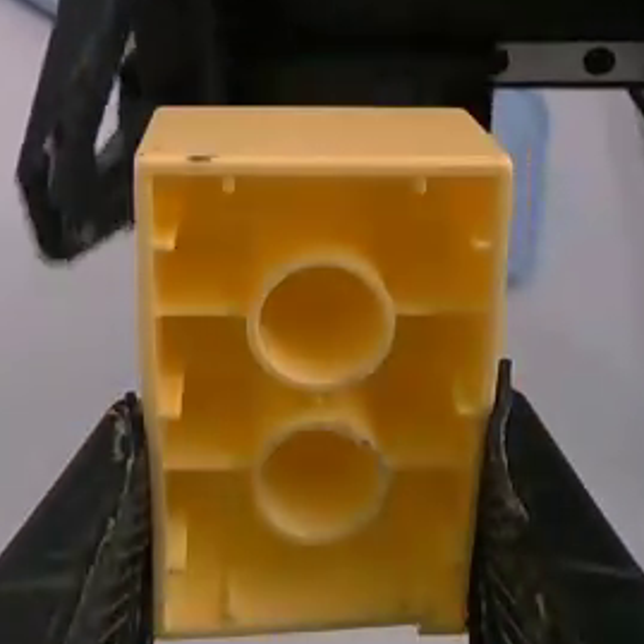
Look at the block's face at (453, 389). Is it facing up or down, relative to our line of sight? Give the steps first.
Normal (right, down, forward): (0.08, 0.32, -0.94)
Result: Down
